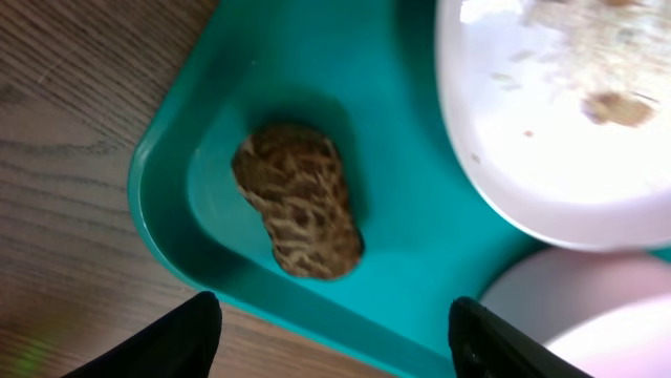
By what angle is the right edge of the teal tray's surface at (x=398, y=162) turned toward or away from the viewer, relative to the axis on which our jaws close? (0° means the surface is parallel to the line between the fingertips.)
away from the viewer by 6 deg
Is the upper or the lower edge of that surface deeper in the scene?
the lower edge
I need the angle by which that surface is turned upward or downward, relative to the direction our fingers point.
downward by 4 deg
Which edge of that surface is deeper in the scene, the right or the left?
the right edge
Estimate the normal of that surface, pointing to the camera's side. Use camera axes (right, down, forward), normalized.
(0.10, 0.49, -0.87)
